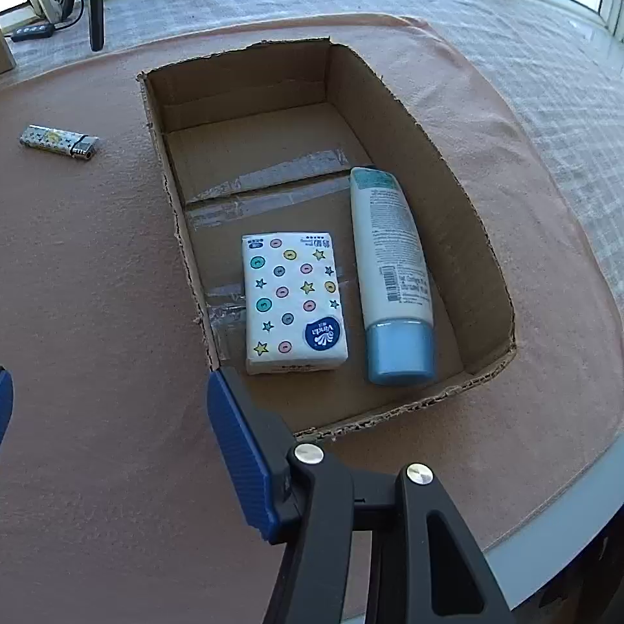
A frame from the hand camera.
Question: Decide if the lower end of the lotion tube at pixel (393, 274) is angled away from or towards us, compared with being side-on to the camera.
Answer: Towards

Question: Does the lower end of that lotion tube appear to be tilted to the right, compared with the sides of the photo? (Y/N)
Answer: Y

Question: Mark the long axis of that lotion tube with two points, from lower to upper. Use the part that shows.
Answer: (402, 386) and (369, 163)

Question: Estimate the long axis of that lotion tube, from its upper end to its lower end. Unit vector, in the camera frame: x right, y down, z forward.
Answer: [0.03, 0.92, -0.39]

